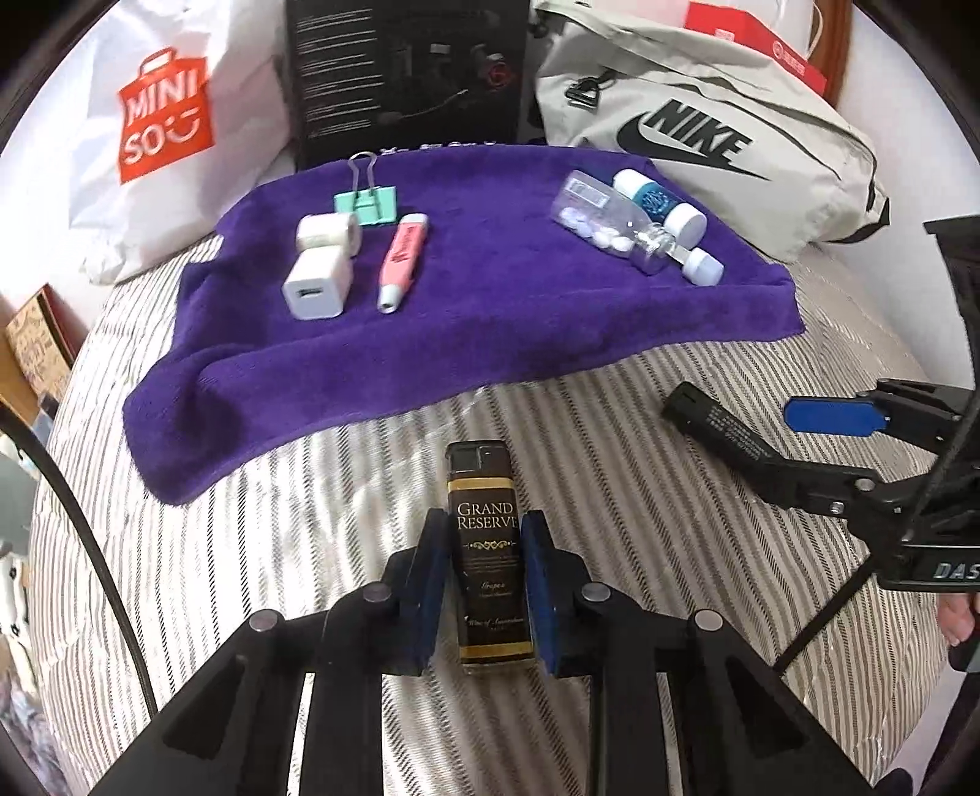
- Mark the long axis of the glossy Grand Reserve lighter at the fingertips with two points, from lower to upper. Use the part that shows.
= <493, 670> and <479, 441>
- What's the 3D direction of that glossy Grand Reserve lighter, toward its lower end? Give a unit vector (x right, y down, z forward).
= (0.07, 0.83, -0.55)
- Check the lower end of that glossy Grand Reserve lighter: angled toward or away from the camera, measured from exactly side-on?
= toward the camera
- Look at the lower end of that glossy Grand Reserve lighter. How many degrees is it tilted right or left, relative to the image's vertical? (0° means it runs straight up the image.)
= 4° right
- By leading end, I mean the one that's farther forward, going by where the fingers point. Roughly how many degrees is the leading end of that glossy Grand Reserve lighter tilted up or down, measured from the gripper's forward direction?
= 45° up
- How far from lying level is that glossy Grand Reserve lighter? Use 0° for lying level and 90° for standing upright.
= 1°
